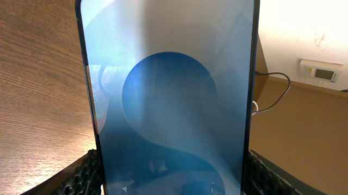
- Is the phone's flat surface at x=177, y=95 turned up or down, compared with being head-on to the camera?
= Down.
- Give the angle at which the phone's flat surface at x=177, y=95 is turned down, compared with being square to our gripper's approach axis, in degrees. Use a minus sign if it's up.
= -13
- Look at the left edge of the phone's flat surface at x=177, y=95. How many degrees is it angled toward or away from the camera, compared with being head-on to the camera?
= 0 degrees.
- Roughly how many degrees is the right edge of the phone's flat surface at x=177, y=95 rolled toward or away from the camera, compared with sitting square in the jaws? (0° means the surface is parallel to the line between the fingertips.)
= 0 degrees.
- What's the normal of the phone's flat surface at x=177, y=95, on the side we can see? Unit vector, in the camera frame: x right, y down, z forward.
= (-0.01, 0.22, -0.98)
